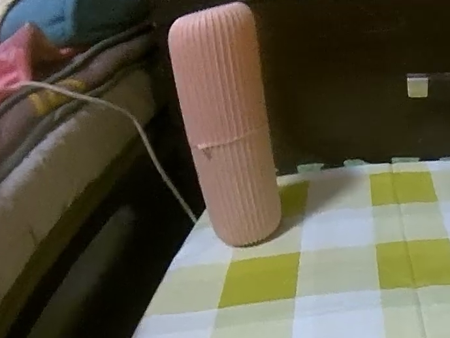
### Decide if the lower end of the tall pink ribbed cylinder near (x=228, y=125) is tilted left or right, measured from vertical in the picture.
right

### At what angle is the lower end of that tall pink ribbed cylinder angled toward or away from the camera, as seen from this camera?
away from the camera by 19 degrees

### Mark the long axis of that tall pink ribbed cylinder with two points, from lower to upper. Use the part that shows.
(x=255, y=244) and (x=208, y=8)

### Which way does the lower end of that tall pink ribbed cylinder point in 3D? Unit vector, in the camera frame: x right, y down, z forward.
x=0.25, y=0.89, z=0.39

